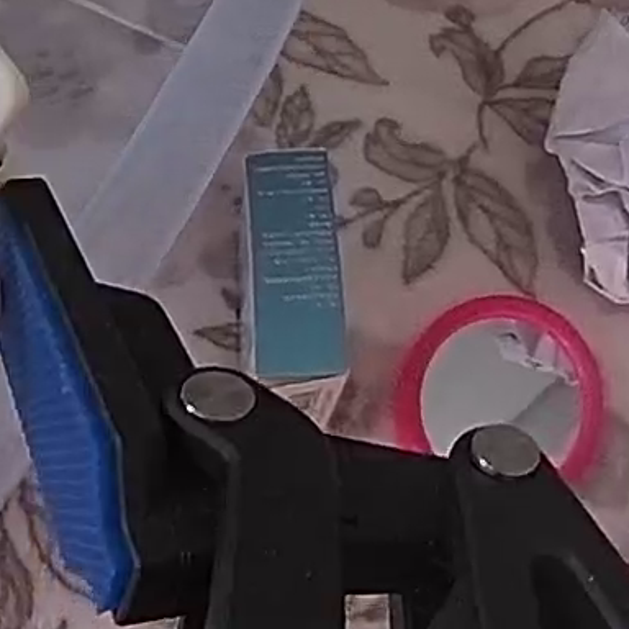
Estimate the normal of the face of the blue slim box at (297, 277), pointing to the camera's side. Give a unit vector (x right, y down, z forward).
[0.18, -0.44, -0.88]
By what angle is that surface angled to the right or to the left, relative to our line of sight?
right by 10 deg
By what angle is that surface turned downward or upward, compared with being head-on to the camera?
up by 28 deg
